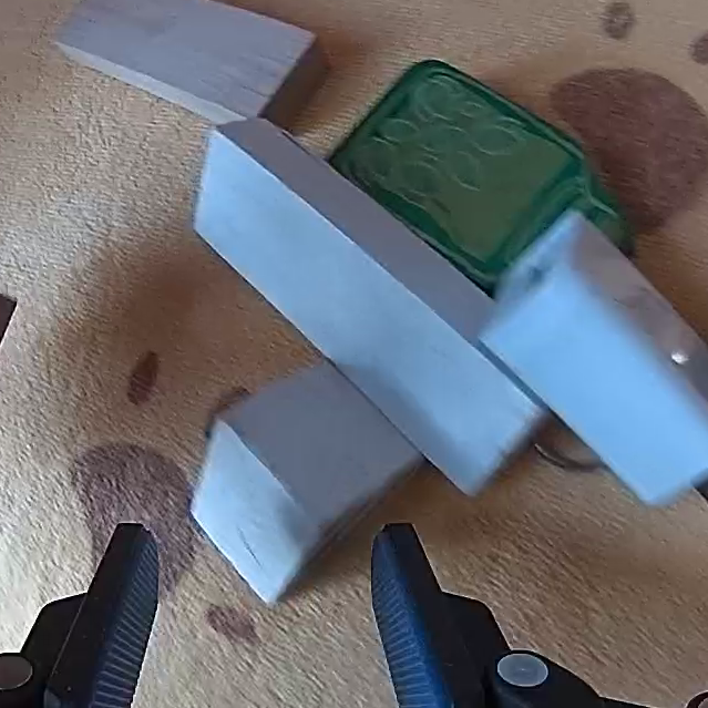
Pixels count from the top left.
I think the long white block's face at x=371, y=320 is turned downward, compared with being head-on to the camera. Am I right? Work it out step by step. Normal (right, down, forward): [-0.64, 0.38, -0.67]
Result: Yes.
